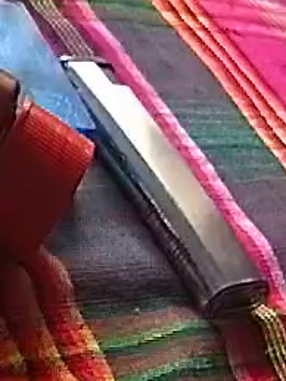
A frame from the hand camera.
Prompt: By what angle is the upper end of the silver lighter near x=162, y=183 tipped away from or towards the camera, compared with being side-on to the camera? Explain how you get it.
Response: Ends: upper x=73, y=56; lower x=240, y=315
Axis, lower to upper (right, down, forward): (-0.51, -0.72, 0.46)
Result: Away by 28°.

